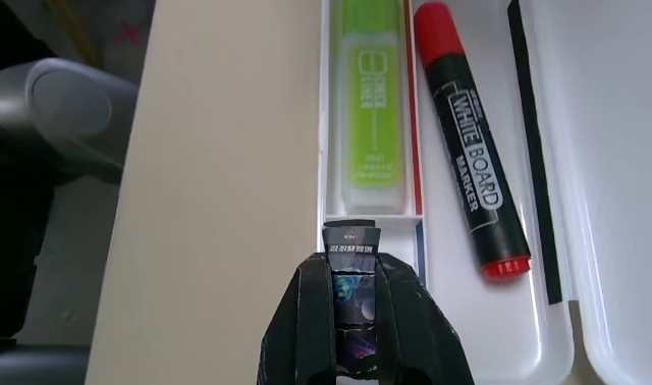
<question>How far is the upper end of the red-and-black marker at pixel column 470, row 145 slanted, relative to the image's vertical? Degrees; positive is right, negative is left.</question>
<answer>-17</answer>
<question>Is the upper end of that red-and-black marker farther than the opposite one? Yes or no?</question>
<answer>yes</answer>
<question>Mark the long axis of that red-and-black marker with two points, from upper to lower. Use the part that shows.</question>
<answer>column 426, row 3 and column 510, row 278</answer>
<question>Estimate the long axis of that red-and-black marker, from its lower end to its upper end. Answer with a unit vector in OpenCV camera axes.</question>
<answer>[-0.16, -0.90, 0.40]</answer>
